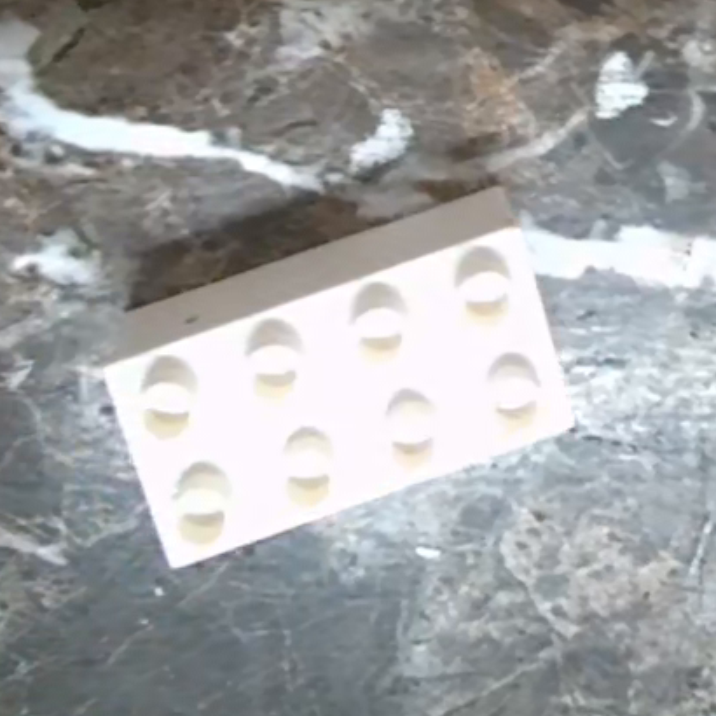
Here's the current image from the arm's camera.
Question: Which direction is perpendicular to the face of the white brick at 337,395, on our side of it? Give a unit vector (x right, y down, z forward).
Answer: x=0.03, y=0.39, z=-0.92

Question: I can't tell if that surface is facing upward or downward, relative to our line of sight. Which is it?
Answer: down

